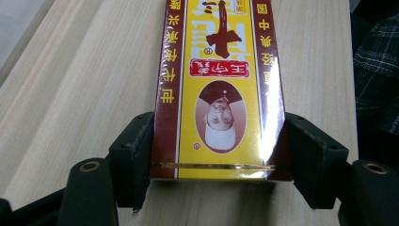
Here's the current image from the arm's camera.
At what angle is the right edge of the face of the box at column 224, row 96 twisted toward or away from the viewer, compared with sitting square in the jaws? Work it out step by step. Normal (right, down, forward): x=0.04, y=-0.32, z=-0.95
Line between the fingertips: x=1.00, y=0.01, z=0.00
Result: Away from the viewer by 2°
